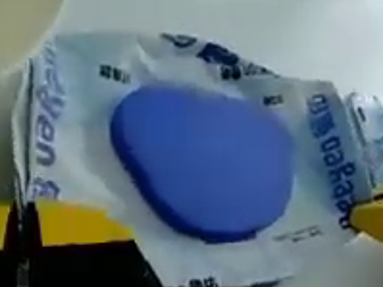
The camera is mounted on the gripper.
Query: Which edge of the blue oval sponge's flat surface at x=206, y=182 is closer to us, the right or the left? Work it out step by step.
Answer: Normal (right, down, forward): [0.56, -0.41, -0.72]
Result: left
